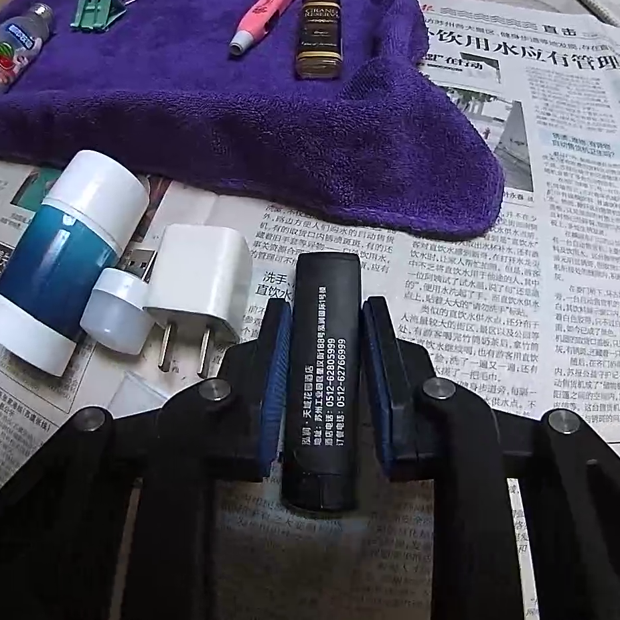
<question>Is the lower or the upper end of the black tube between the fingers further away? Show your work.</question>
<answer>Ends: lower (x=316, y=516); upper (x=329, y=251)
Axis, upper to lower (right, down, forward): [-0.06, 0.94, -0.35]
Result: upper</answer>
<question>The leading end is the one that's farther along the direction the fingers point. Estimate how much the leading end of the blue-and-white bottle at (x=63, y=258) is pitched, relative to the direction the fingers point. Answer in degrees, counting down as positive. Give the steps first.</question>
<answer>Ends: upper (x=117, y=162); lower (x=17, y=358)
Axis, lower to upper (right, down, forward): [0.32, -0.92, 0.24]
Fingers: [0.03, -0.49, 0.87]
Result: -46</answer>
